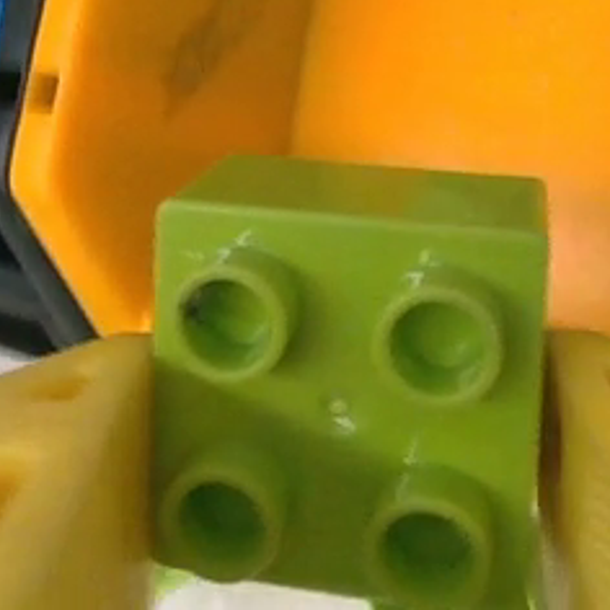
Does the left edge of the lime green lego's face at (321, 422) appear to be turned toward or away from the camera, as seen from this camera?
away
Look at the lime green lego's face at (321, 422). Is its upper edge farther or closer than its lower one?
closer
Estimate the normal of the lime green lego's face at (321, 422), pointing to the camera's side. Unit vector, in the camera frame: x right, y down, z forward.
x=-0.19, y=0.33, z=-0.92
